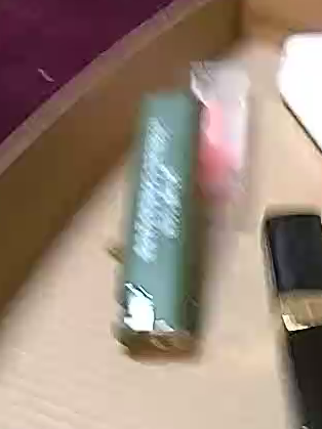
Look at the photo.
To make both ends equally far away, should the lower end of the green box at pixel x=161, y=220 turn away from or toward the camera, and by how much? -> turn it away from the camera by 32°
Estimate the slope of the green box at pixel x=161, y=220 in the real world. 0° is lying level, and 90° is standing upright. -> 16°
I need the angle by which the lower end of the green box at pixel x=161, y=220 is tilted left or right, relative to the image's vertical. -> left by 4°
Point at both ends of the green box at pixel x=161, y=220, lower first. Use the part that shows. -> x=157, y=350 and x=173, y=90
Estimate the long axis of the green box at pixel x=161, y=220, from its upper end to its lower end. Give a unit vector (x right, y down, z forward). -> x=-0.03, y=0.85, z=-0.52
